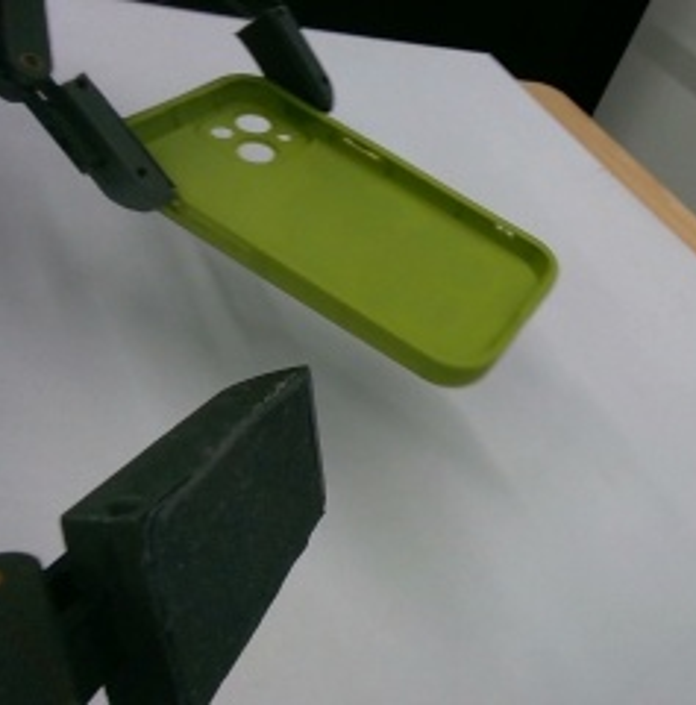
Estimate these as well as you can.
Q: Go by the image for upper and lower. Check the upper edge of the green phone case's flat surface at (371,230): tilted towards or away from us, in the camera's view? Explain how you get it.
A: Normal (right, down, forward): [0.06, -0.61, -0.79]
Result: Away.
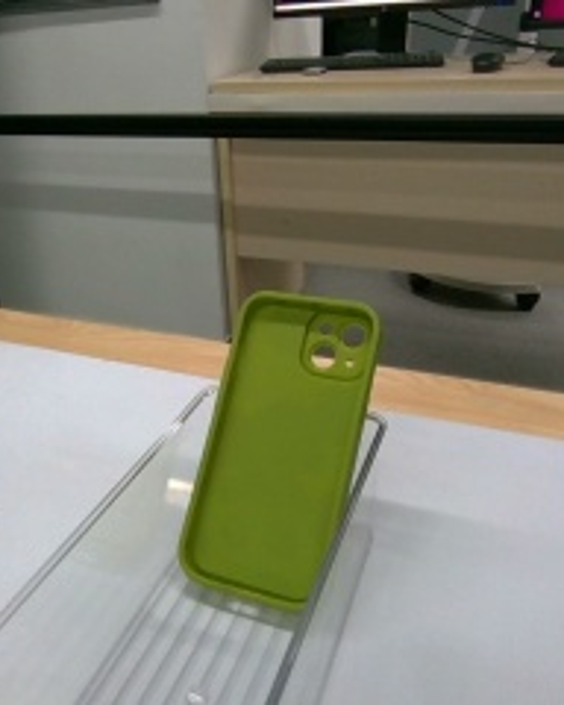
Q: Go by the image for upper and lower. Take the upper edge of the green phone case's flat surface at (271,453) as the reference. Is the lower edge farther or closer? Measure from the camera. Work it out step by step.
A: Normal (right, down, forward): [-0.23, -0.30, -0.93]
Result: Closer.
